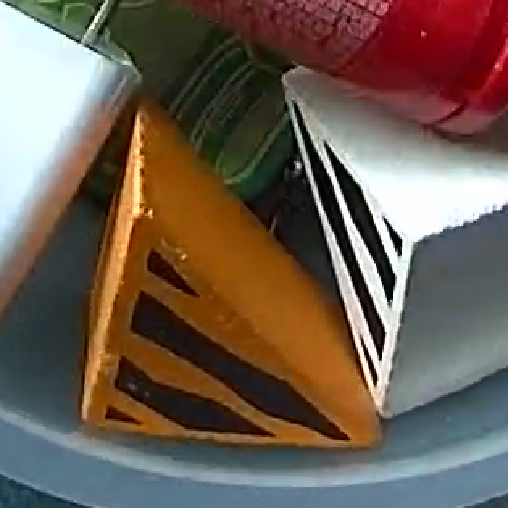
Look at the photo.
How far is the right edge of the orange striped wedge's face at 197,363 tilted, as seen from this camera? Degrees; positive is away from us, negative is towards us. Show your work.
Normal (right, down, forward): (0.10, 0.62, -0.77)
Result: 4
